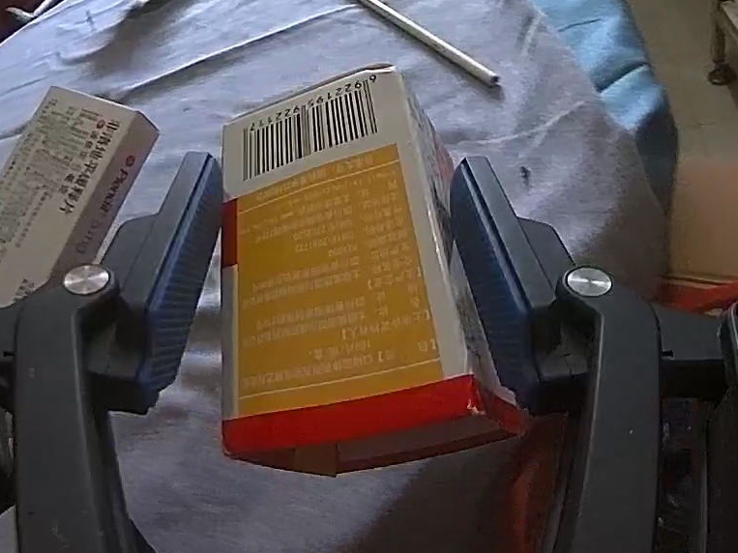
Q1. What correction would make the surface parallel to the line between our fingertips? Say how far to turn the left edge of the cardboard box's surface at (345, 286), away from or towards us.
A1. Turn it towards us by 24°.

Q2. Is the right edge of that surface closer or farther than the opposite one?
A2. Closer.

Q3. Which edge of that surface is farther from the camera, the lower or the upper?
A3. Upper.

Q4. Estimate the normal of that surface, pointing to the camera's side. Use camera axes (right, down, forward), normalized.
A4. x=-0.35, y=-0.37, z=-0.86

